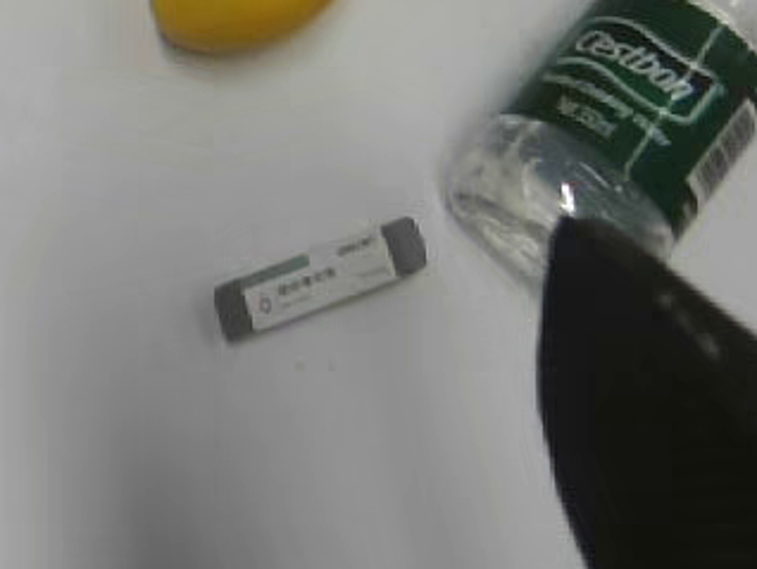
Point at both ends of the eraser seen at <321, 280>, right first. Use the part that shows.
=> <423, 242> and <219, 319>
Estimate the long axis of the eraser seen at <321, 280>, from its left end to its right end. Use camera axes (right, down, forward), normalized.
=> x=0.91, y=-0.35, z=0.24
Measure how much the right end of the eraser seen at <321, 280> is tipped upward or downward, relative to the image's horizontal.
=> 21° upward
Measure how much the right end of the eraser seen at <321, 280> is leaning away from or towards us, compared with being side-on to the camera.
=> 11° away from us
